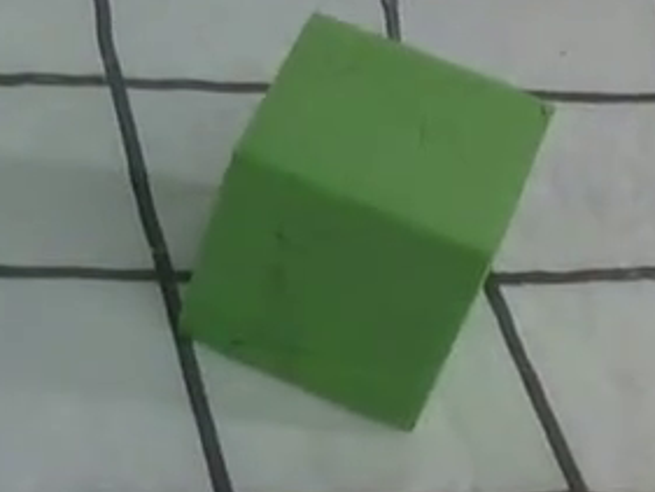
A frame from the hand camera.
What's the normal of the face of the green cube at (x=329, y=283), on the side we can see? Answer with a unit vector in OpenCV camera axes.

[-0.28, 0.56, -0.78]

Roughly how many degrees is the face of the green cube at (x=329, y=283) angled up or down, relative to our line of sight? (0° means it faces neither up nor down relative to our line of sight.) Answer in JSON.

{"direction": "down", "degrees": 37}

